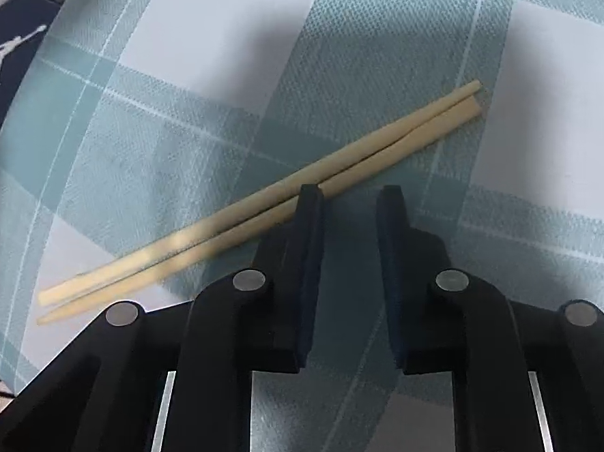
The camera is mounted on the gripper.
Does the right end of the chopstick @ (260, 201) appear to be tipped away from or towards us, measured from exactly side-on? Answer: Towards
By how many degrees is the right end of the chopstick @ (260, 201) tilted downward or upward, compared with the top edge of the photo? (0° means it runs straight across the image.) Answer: Up by 27 degrees
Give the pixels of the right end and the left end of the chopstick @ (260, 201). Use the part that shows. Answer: (480, 83) and (39, 304)
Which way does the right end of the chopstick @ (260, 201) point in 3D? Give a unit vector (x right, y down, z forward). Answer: [0.87, -0.44, -0.21]
